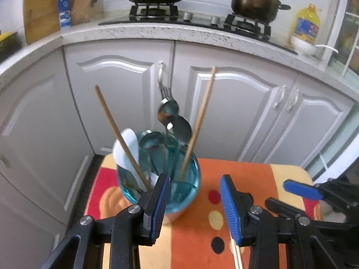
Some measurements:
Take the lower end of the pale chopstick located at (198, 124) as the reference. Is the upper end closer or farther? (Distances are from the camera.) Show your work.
Ends: upper (216, 66); lower (179, 181)
Axis, lower to upper (right, down, forward): (0.23, -0.85, -0.47)
Result: closer
